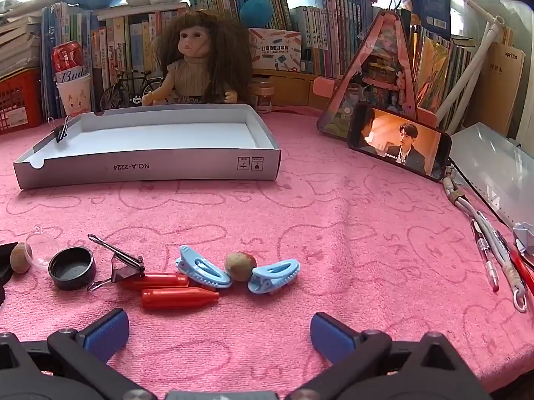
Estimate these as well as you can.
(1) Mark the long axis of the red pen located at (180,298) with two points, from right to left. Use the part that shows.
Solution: (219,296) and (141,299)
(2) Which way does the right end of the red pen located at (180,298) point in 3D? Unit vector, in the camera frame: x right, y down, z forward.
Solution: x=0.96, y=-0.01, z=0.28
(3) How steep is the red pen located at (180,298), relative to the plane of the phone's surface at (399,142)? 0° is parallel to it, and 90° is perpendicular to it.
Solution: 40 degrees
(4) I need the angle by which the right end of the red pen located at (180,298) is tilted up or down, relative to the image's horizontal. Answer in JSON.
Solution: {"direction": "up", "degrees": 3}
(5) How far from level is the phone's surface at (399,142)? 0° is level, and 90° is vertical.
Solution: 70 degrees
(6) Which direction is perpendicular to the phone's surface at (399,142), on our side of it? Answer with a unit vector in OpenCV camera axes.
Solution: x=-0.40, y=0.08, z=-0.91
